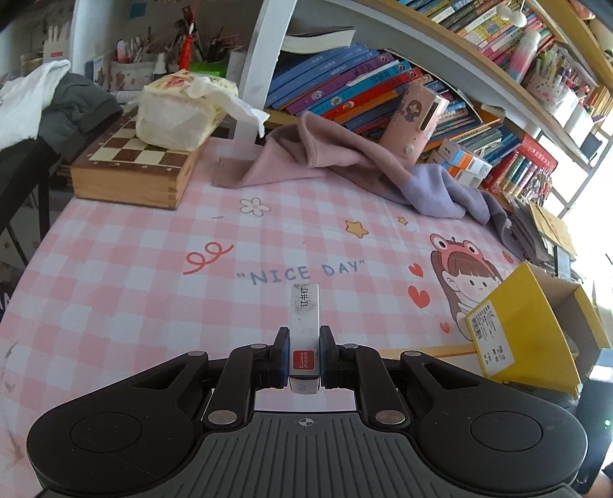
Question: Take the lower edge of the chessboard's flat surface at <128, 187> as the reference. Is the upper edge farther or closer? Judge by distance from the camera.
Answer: closer

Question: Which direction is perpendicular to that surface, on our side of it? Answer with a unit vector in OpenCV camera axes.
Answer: x=0.10, y=0.64, z=-0.76

